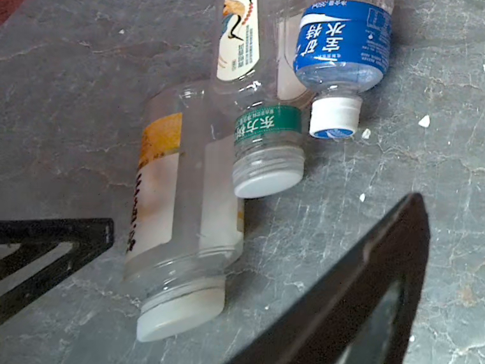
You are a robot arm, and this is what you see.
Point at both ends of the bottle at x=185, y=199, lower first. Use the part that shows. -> x=181, y=332 and x=188, y=82
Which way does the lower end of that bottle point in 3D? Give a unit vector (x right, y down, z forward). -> (0.14, 0.95, -0.28)
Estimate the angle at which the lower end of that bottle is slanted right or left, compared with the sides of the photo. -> 2° left
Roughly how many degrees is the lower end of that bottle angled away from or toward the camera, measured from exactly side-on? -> 16° toward
